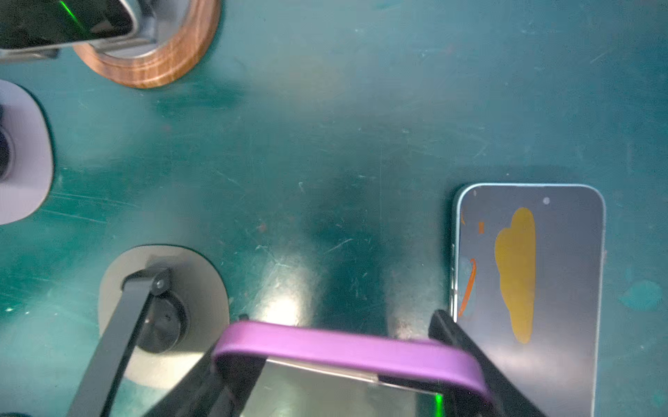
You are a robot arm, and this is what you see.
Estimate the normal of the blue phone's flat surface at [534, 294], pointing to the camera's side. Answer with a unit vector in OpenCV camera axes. [-0.01, 0.08, -1.00]
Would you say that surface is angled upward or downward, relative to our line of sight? Down.
